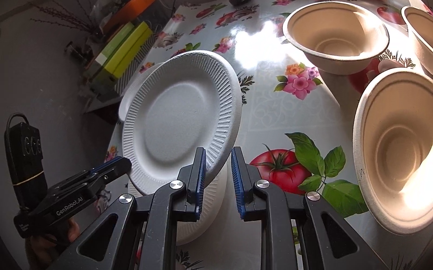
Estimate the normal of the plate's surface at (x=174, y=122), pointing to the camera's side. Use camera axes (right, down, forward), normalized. x=-0.49, y=-0.27, z=-0.83
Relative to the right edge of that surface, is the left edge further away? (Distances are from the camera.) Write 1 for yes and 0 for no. 1
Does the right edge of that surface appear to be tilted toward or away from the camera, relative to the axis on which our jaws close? Toward
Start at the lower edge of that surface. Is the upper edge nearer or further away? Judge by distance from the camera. Further away
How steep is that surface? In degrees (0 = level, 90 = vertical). 9 degrees
